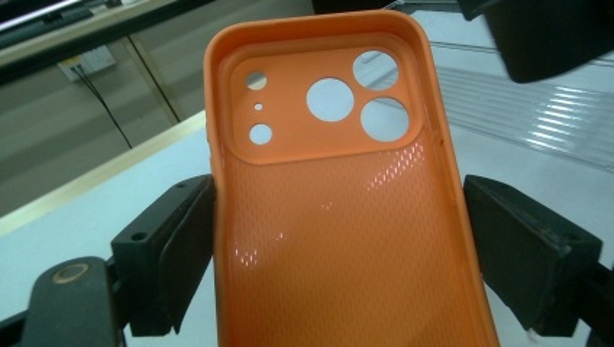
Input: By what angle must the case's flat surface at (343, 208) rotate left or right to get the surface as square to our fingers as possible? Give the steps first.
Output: Normal (right, down, forward): (-0.02, -0.23, -0.97)
Fingers: (0.00, -0.30, 0.95)
Result: turn it right by 1 degree
